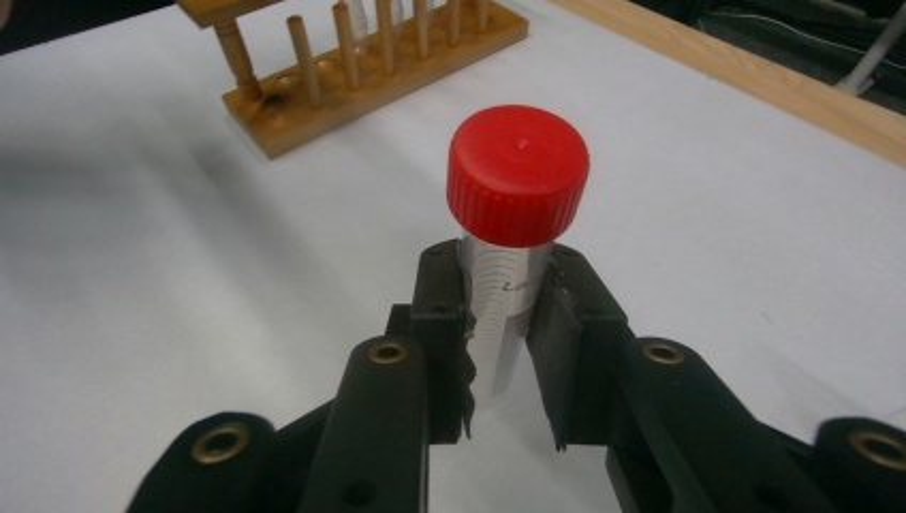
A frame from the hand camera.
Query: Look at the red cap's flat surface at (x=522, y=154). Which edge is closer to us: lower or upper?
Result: lower
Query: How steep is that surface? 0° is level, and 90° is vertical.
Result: 4 degrees
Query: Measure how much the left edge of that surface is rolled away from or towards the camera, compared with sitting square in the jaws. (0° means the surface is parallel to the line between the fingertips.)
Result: away by 2 degrees
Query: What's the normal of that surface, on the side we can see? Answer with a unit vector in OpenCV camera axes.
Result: (-0.03, -0.54, -0.84)
